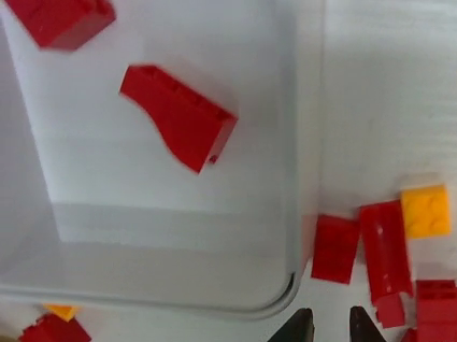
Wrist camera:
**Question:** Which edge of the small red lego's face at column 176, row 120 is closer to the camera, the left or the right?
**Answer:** the right edge

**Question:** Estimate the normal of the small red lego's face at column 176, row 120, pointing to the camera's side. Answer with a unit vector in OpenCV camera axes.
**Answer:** x=-0.28, y=0.15, z=-0.95

